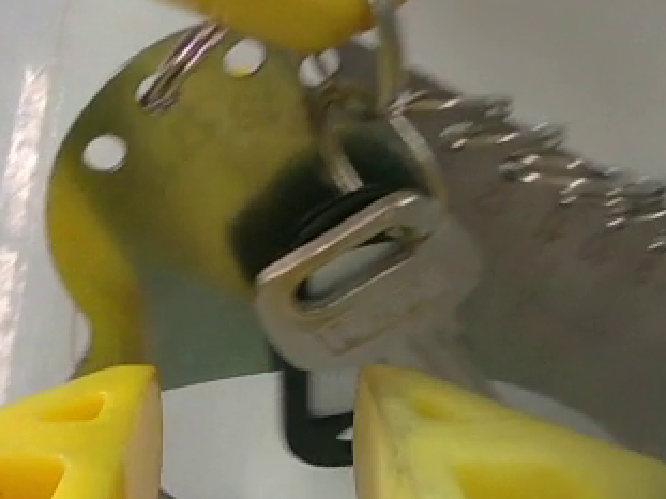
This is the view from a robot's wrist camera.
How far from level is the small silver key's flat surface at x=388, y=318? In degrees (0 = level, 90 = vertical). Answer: 53 degrees
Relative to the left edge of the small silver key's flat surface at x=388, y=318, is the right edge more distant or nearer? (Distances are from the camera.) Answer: more distant
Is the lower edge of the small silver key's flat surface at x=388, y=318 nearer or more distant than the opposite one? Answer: more distant
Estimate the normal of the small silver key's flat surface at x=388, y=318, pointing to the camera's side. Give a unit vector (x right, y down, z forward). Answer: [0.33, 0.59, -0.74]
